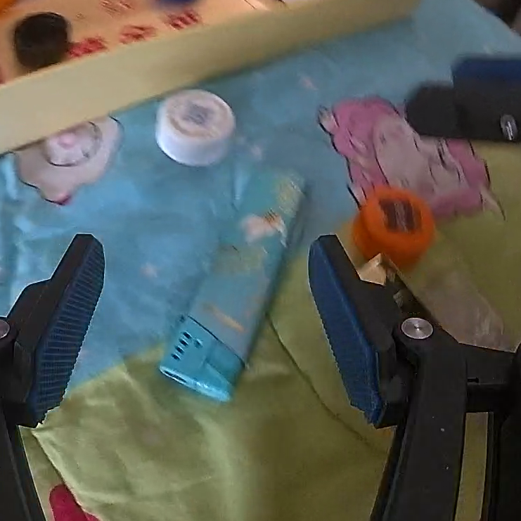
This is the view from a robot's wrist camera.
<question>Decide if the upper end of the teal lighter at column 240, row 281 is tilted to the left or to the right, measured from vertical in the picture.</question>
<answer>to the right</answer>
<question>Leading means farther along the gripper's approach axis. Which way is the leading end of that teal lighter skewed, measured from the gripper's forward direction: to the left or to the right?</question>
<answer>to the right</answer>
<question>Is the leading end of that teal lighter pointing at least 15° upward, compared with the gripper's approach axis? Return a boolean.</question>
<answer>true</answer>
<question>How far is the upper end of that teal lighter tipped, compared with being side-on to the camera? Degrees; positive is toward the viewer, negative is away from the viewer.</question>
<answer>-26</answer>
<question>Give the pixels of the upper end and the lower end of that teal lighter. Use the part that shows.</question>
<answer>column 284, row 169 and column 192, row 390</answer>
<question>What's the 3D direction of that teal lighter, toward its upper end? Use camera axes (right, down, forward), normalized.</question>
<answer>(0.31, -0.83, 0.46)</answer>
